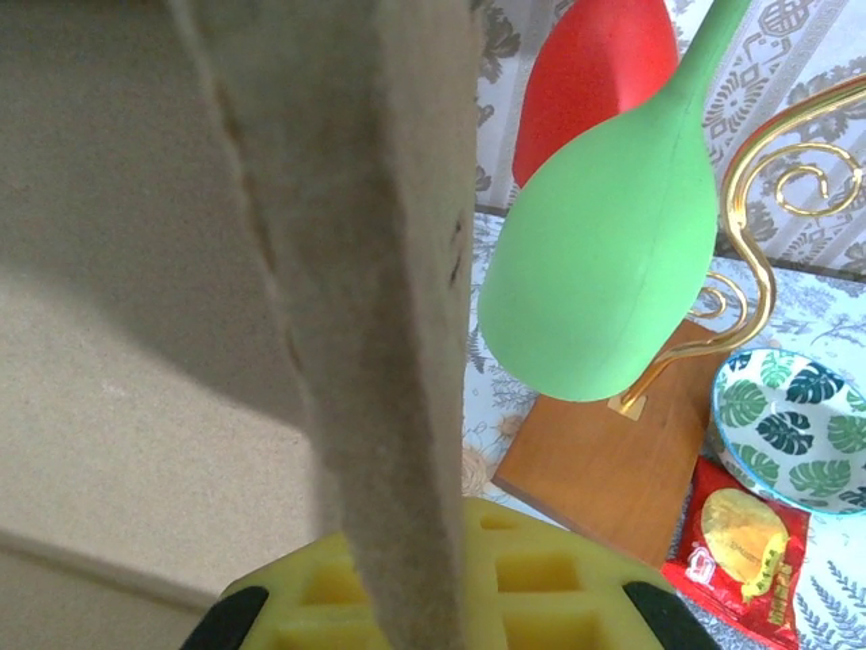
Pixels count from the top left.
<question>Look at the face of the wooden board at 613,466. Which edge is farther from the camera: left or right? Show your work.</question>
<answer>Normal (right, down, forward): (0.08, -0.57, -0.82)
Result: The right edge</answer>
